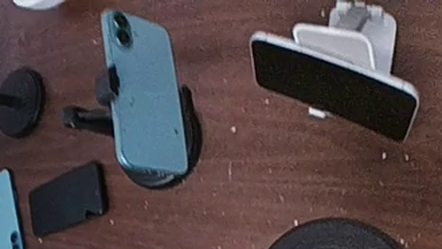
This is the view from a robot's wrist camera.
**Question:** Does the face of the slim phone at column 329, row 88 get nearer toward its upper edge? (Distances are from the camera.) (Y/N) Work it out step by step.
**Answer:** Normal (right, down, forward): (-0.42, 0.78, -0.47)
Result: Y

